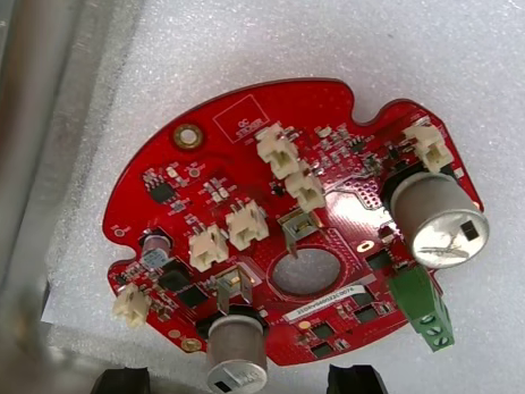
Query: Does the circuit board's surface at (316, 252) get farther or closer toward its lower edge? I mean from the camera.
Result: farther
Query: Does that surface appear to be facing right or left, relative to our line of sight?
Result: right
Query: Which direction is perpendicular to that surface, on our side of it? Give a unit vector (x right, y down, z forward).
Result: x=0.14, y=0.56, z=-0.82
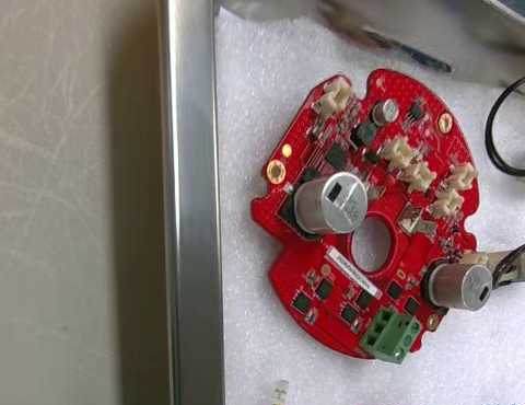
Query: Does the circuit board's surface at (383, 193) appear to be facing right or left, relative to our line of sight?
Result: right
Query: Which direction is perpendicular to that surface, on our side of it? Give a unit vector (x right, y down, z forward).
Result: x=0.43, y=-0.08, z=-0.90
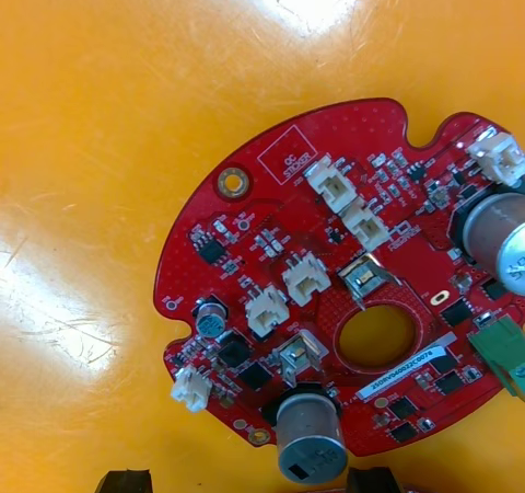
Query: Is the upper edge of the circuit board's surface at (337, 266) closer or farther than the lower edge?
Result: closer
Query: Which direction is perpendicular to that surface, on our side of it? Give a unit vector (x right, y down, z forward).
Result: x=0.03, y=0.39, z=-0.92
